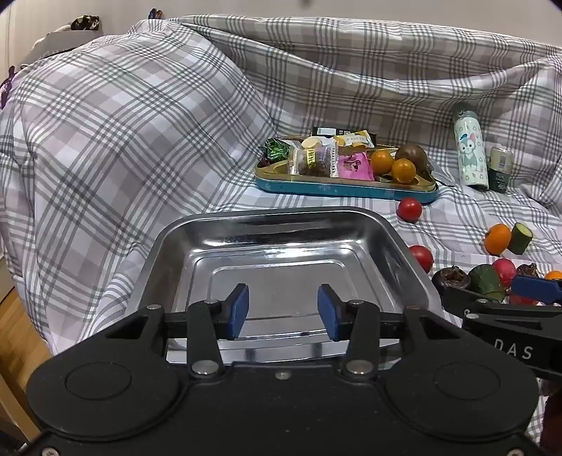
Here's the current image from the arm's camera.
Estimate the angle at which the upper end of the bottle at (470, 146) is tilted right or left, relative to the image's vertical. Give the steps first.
Ends: upper (462, 102); lower (475, 190)
Result: 8° left
